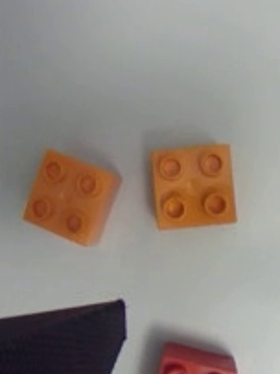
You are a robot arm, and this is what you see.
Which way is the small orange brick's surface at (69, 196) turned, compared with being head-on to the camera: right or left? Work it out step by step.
Normal (right, down, forward): x=-0.16, y=-0.06, z=-0.99
Result: Left.
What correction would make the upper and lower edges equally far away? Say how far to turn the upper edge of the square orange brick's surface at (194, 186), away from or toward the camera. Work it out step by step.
Normal (right, down, forward): x=-0.14, y=-0.04, z=-0.99
Result: Turn it toward the camera by 2°.
